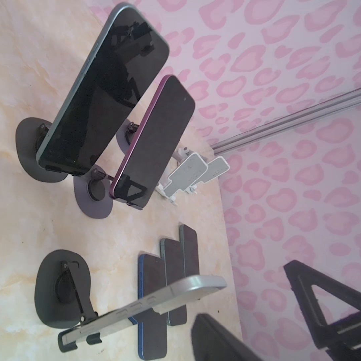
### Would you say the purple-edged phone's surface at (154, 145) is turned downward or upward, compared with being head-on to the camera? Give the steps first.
Normal (right, down, forward): (0.78, 0.34, -0.53)
Result: Down.

